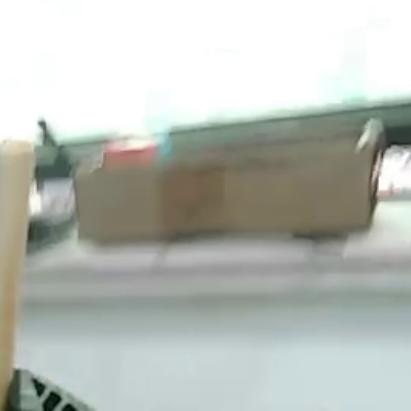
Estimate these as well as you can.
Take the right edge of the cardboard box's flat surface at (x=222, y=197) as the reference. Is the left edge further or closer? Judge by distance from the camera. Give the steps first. Normal (right, down, forward): [-0.20, 0.21, -0.96]
Result: Further
